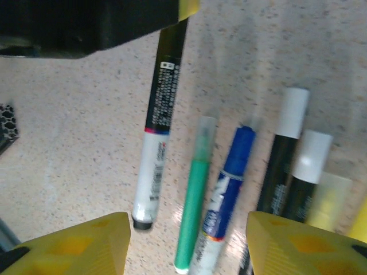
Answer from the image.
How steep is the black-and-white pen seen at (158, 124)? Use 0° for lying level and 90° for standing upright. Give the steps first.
Ends: upper (175, 14); lower (141, 229)
Axis, lower to upper (right, down, forward): [0.17, -0.98, -0.13]
Up: [-0.53, 0.01, -0.85]
Result: 1°
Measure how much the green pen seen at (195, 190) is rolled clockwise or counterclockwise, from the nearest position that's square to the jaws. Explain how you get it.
Ends: upper (208, 116); lower (180, 273)
Axis, lower to upper (right, down, forward): [0.17, -0.98, -0.08]
Fingers: [0.01, -0.43, 0.90]
Result: 11° CW
